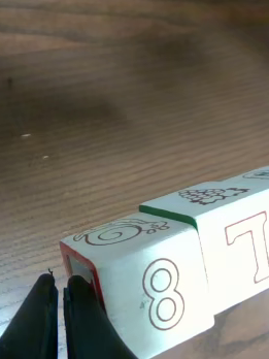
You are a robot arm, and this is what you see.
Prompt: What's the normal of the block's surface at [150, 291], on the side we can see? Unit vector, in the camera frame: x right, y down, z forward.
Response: [0.50, 0.02, -0.87]

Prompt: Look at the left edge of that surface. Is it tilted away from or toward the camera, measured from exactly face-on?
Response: toward

